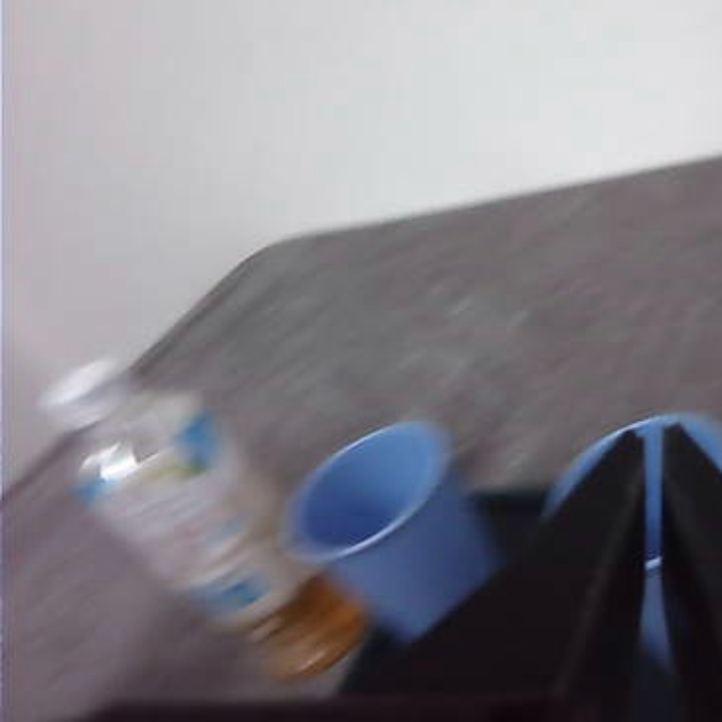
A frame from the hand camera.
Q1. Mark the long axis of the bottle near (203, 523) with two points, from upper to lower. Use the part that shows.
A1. (76, 370) and (328, 672)

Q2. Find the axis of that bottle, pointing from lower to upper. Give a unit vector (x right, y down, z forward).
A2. [-0.49, -0.77, -0.41]

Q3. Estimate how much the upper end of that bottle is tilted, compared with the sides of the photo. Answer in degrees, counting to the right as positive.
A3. -40

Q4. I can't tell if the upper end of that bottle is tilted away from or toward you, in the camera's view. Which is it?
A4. Toward me.

